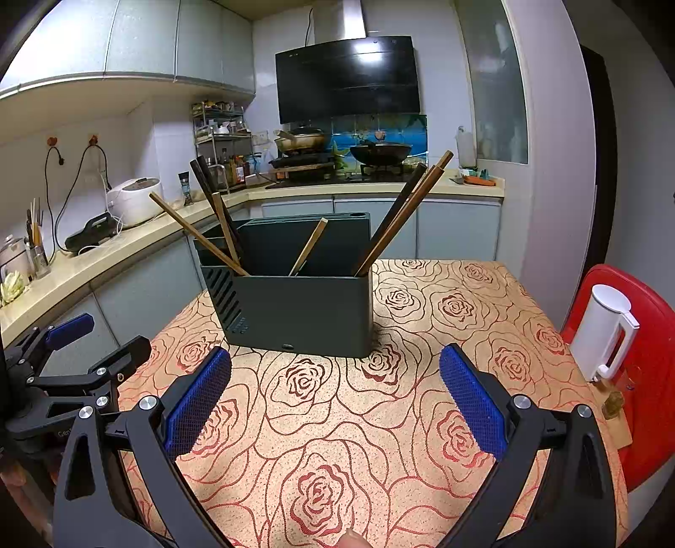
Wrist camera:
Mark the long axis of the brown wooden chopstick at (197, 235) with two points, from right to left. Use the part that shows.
(247, 277) and (150, 192)
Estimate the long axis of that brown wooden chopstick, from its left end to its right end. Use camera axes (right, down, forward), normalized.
[0.63, 0.60, 0.49]
